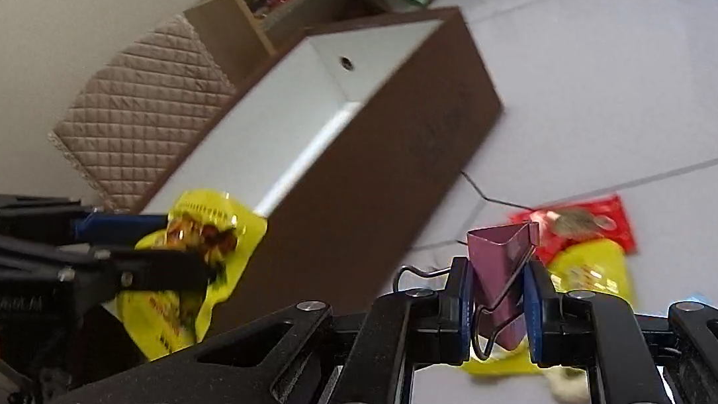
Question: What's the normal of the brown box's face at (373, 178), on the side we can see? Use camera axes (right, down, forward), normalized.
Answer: (0.64, 0.16, -0.76)

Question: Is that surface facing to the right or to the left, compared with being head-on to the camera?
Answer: to the right

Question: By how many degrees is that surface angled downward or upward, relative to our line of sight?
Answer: 10 degrees downward

